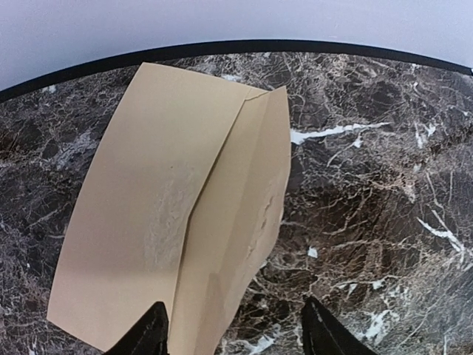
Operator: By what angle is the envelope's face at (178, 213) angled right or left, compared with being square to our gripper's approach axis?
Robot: Right by 7 degrees
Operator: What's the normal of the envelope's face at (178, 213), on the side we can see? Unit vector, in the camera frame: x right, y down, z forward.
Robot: (0.09, -0.27, -0.96)
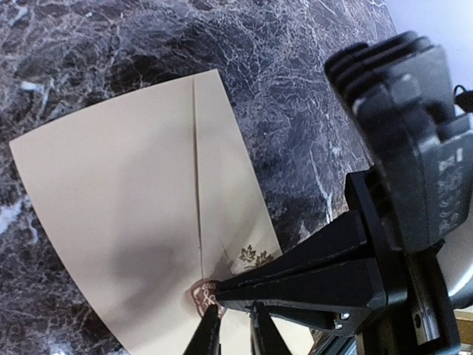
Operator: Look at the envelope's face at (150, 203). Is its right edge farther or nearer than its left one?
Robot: Farther
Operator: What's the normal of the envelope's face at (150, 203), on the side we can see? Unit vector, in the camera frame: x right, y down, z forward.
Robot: (0.60, -0.05, -0.80)
